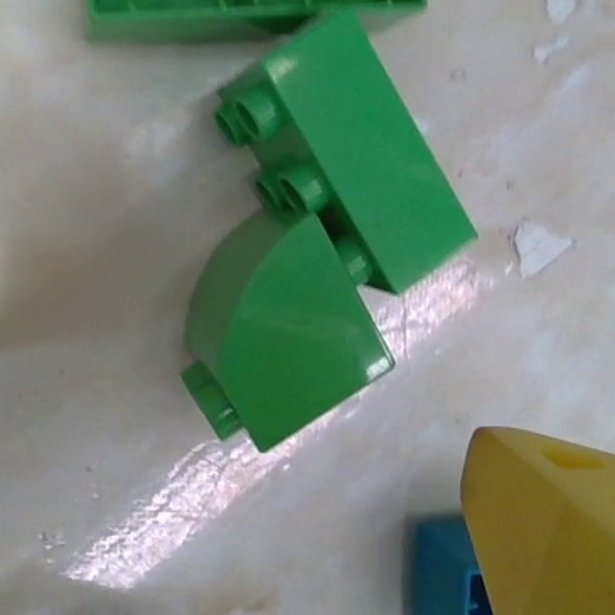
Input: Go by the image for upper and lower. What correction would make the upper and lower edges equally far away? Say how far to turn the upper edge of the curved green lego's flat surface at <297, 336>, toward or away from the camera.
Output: turn it away from the camera by 11°
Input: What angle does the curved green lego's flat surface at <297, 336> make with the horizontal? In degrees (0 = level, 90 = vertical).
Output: 1°
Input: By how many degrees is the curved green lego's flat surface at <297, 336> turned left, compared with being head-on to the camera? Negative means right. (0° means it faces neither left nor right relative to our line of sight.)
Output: -19
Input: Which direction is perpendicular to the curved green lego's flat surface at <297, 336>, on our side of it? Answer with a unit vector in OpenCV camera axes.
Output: [0.34, 0.14, -0.93]
